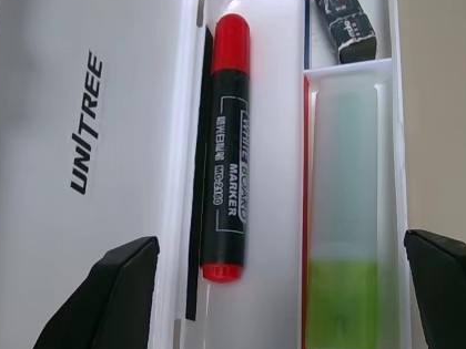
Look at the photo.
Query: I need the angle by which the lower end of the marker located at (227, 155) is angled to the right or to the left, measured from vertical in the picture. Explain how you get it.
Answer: Ends: lower (223, 283); upper (233, 14)
Result: To the left by 2 degrees.
